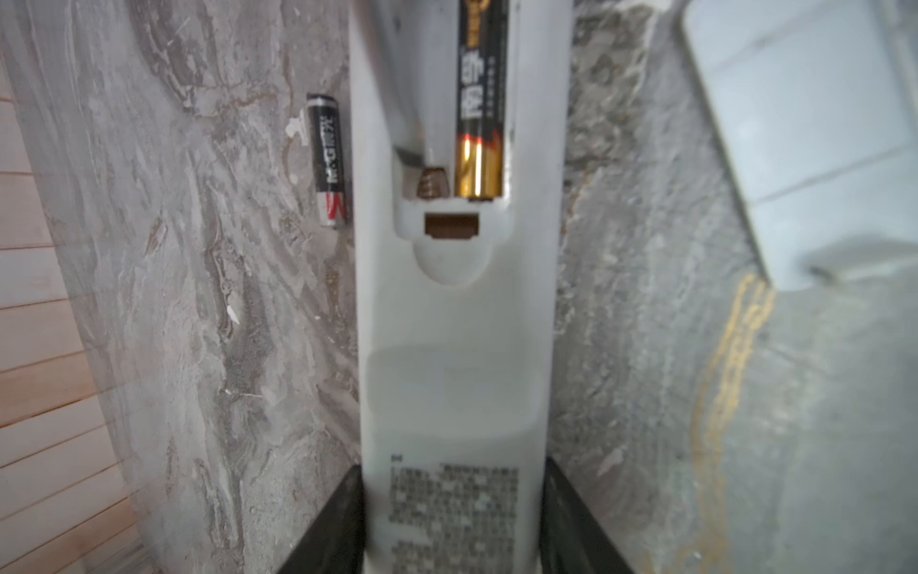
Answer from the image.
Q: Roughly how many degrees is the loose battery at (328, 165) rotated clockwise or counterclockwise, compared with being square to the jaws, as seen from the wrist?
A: 2° CCW
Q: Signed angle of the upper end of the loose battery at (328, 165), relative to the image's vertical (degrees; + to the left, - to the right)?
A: 6
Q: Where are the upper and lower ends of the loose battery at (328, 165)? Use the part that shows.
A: (321, 93) and (334, 227)
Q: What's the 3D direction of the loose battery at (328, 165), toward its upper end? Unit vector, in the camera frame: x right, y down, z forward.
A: (-0.03, -0.98, -0.19)
